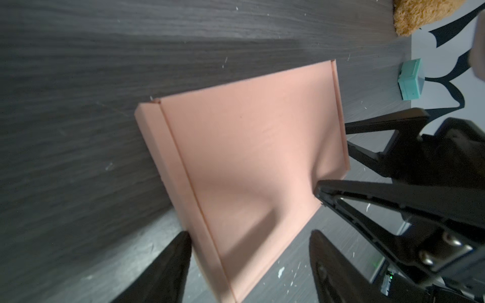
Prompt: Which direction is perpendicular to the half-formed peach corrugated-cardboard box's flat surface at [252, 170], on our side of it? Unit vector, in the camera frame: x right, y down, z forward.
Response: (0.55, 0.06, -0.83)

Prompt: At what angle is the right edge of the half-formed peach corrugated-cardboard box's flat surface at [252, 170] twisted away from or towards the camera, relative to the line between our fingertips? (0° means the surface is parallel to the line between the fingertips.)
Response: 35° away

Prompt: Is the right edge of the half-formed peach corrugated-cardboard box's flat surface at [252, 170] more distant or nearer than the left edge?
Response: more distant

